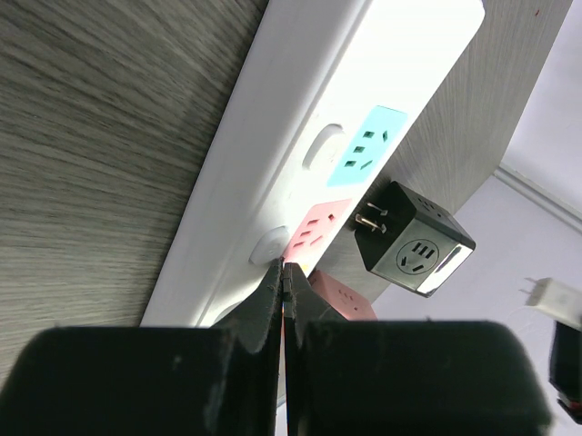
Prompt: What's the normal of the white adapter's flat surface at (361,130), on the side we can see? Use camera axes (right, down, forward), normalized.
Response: (0.63, 0.64, -0.43)

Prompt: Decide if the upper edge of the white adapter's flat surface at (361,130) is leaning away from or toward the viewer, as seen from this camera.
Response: toward the viewer

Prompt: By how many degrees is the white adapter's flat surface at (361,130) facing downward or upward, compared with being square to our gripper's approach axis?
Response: downward by 6°

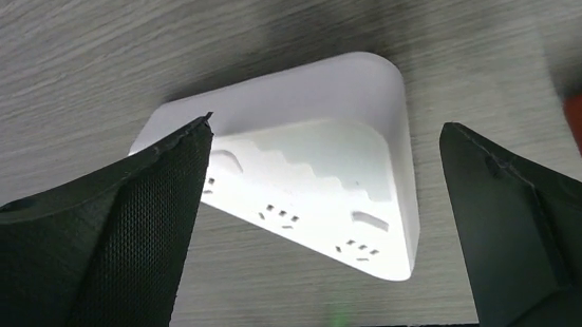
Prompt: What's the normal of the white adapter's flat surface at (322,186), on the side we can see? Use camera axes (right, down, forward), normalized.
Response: (-0.29, 0.82, -0.50)

